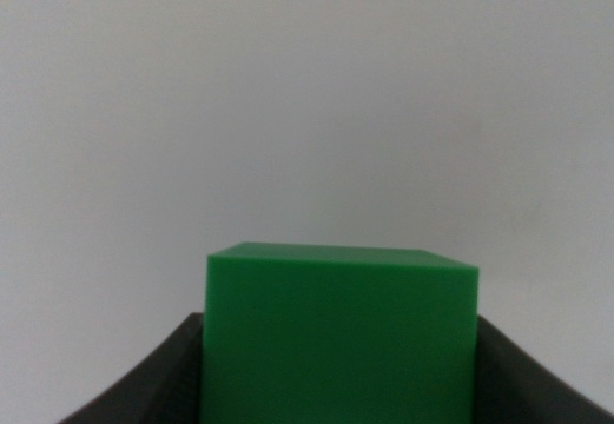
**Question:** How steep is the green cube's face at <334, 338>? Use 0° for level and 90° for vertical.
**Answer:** 3 degrees.

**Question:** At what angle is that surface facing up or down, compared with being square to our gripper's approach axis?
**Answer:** Up by 24 degrees.

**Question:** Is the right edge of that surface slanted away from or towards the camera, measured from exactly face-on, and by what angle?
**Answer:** Away from the camera by 4 degrees.

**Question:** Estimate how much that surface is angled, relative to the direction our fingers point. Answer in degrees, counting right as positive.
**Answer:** 0

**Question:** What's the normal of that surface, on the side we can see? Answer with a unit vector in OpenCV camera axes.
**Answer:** [0.01, -0.06, -1.00]

